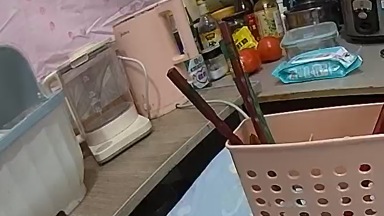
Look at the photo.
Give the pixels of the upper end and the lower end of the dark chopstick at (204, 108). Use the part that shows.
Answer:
(169, 69) and (241, 147)
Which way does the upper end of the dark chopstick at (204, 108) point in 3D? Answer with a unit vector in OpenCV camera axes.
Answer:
x=-0.68, y=-0.69, z=-0.25
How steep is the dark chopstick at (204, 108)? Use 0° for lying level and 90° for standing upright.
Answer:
68°
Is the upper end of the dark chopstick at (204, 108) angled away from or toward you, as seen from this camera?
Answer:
toward me
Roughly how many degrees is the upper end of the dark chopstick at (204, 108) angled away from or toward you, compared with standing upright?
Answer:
1° away from me
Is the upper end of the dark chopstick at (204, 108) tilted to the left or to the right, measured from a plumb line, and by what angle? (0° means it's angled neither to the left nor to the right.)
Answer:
22° to the left
